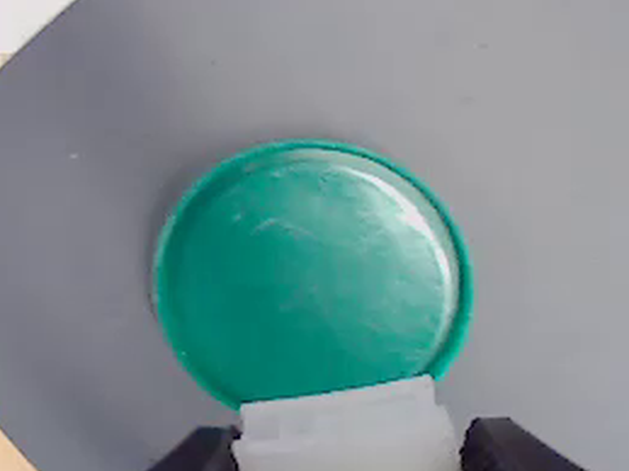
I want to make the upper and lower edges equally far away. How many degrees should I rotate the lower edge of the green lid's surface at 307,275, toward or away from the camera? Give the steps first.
Normal (right, down, forward): (-0.05, 0.20, -0.98)
Result: Turn it 15 degrees toward the camera.
